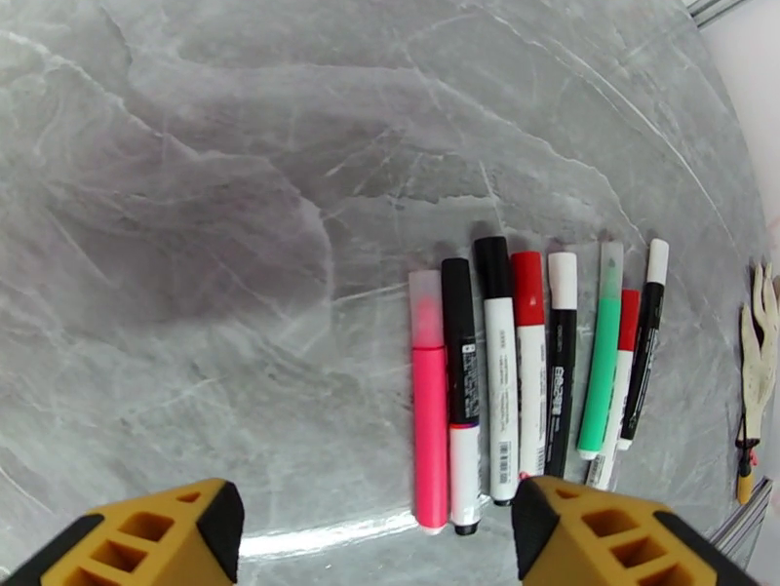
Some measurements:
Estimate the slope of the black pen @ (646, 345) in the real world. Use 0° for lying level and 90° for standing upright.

2 deg

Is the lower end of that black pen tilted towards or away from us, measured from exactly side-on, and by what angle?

Towards by 10 deg

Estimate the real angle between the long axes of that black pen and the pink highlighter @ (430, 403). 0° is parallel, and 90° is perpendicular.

19 deg

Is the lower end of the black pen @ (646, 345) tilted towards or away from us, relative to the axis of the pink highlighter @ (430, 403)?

Towards

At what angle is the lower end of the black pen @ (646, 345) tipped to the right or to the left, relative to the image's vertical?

Left by 10 deg

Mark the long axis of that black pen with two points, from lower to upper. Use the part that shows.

(622, 450) and (657, 239)

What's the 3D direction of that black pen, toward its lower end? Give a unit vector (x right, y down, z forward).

x=-0.27, y=0.95, z=-0.16

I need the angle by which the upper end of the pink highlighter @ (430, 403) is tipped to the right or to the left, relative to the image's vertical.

Left by 1 deg

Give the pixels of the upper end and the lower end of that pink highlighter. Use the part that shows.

(425, 270) and (430, 534)

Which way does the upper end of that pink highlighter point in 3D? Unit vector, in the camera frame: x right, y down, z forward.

x=-0.04, y=-1.00, z=0.05

